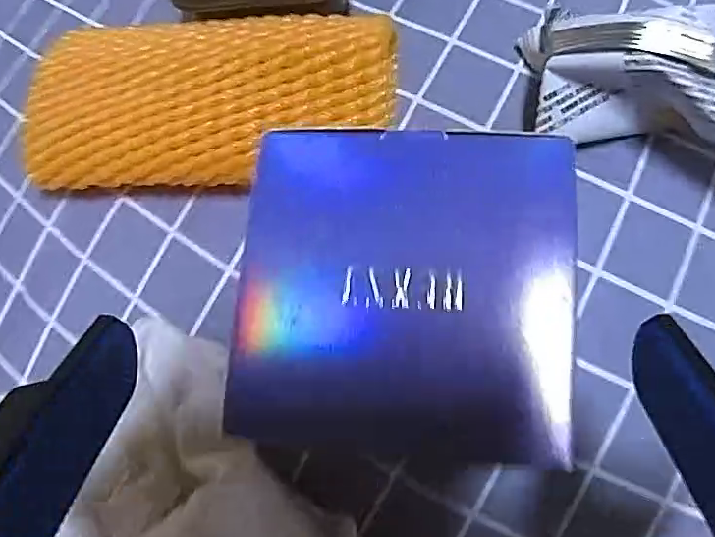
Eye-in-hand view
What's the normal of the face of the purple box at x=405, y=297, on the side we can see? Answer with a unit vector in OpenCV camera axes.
(-0.19, -0.20, -0.96)
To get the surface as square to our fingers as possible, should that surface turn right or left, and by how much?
Turn it 11 degrees right
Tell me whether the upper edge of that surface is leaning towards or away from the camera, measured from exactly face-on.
Away from the camera
